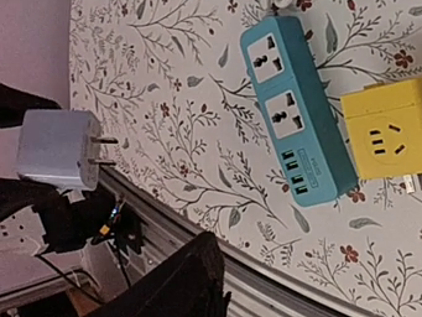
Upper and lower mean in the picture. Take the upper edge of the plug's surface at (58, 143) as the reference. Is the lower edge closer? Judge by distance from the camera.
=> yes
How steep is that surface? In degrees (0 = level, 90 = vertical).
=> 53 degrees
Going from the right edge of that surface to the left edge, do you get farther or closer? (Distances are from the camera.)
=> farther
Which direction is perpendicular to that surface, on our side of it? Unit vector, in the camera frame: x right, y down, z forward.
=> x=-0.16, y=-0.31, z=-0.94
